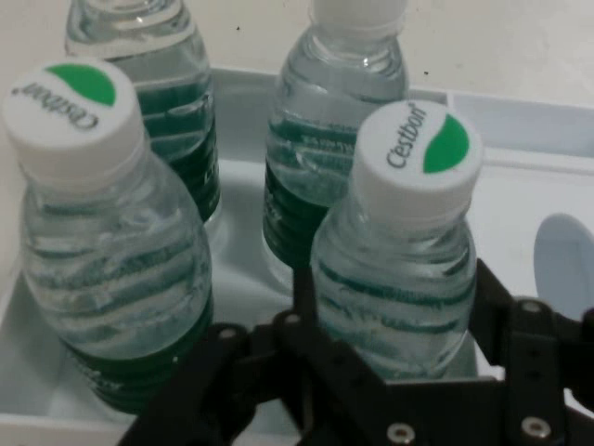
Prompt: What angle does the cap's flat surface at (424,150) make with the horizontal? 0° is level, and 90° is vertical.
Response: 7 degrees.

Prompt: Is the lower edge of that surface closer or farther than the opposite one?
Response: Closer.

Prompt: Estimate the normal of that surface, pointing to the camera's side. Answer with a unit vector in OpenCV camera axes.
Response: (-0.03, -0.56, -0.83)

